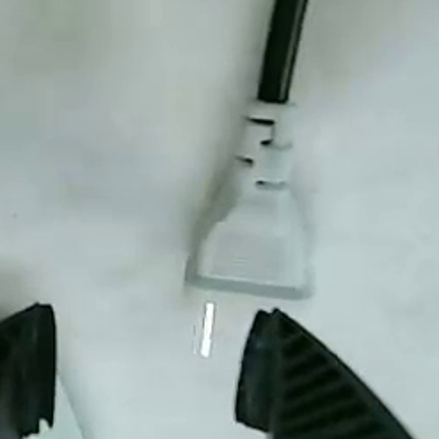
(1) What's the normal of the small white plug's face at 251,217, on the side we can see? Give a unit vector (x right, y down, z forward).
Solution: x=0.02, y=0.50, z=-0.87
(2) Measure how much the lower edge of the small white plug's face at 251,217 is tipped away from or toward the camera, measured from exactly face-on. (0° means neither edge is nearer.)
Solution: Away by 30°.
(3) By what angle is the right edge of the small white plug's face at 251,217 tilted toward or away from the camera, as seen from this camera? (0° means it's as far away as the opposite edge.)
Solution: Away by 4°.
